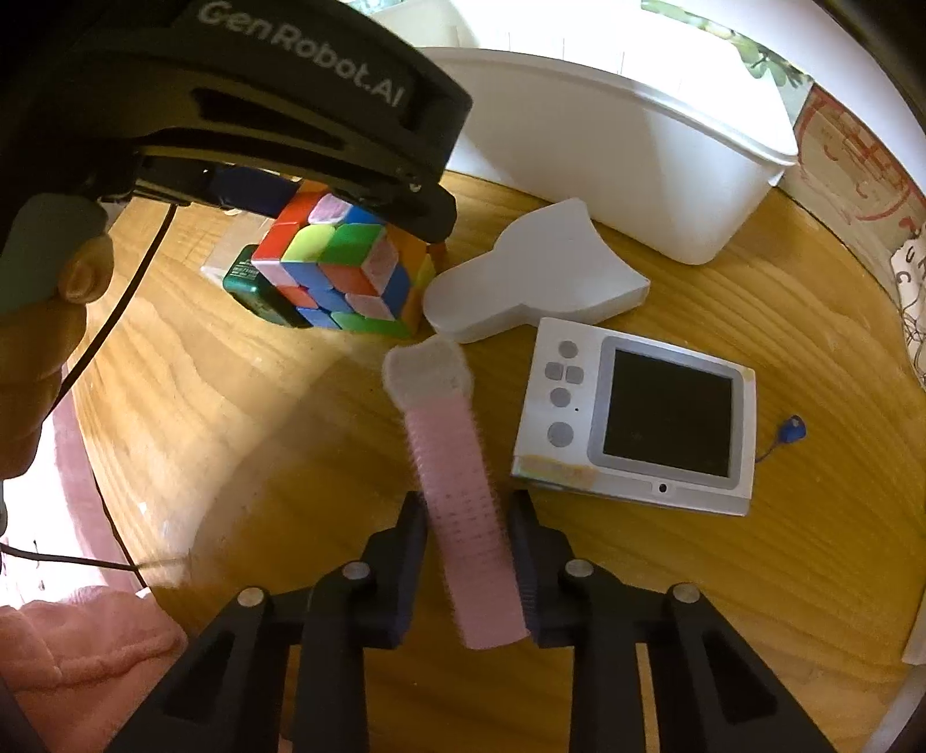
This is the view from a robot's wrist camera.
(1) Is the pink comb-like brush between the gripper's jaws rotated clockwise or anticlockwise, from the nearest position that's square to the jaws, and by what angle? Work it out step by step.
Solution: Ends: upper <418, 339>; lower <497, 646>
Axis, lower to upper (right, down, forward): (-0.24, -0.93, 0.26)
Fingers: (0.01, -0.17, 0.99)
Result: anticlockwise by 16 degrees
